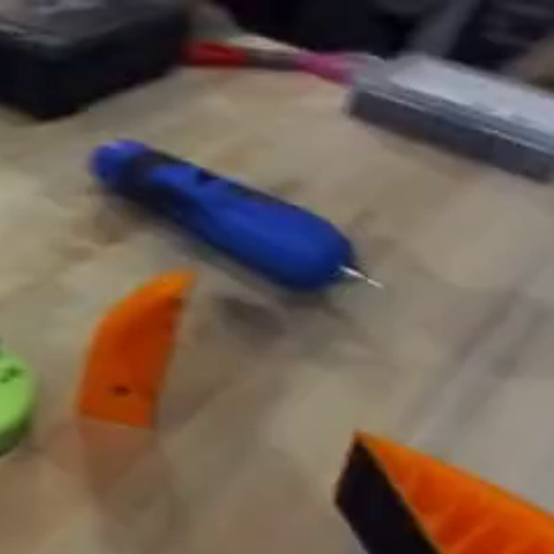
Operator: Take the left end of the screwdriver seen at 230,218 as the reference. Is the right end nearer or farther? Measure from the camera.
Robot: Nearer.
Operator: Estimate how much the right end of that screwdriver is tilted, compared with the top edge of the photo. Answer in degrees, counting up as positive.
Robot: -26
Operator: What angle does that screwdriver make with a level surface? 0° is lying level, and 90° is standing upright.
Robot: 1 deg.
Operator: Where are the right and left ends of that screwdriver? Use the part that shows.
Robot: 375,289 and 94,151
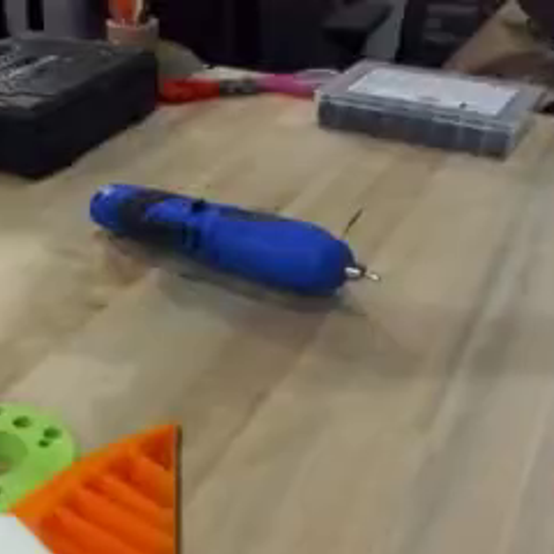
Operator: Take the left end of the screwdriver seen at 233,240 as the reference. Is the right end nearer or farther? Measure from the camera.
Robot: Nearer.
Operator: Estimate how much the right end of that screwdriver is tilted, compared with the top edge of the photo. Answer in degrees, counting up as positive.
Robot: -17
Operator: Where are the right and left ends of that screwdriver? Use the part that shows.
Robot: 375,282 and 92,197
